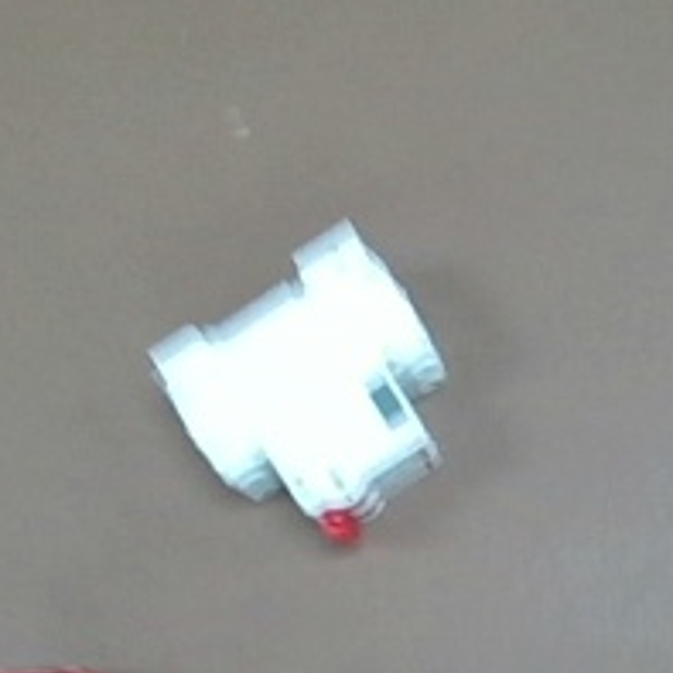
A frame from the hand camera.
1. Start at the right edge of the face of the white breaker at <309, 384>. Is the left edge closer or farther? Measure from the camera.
farther
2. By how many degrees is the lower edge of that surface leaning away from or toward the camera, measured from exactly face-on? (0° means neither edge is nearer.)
14° toward the camera
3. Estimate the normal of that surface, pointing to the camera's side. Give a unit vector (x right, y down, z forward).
(-0.20, -0.26, -0.94)
